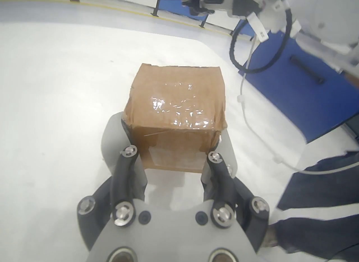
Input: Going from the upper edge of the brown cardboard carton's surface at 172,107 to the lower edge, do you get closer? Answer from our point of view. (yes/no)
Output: Yes
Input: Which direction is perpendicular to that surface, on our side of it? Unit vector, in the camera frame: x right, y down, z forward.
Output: x=0.03, y=-0.42, z=-0.91
